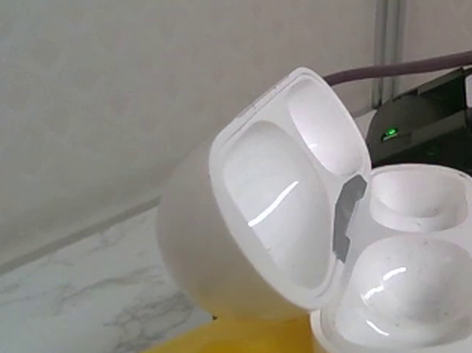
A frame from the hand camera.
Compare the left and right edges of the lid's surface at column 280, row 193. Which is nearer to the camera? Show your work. Normal (right, down, forward): x=0.77, y=-0.43, z=-0.48
Result: The left edge
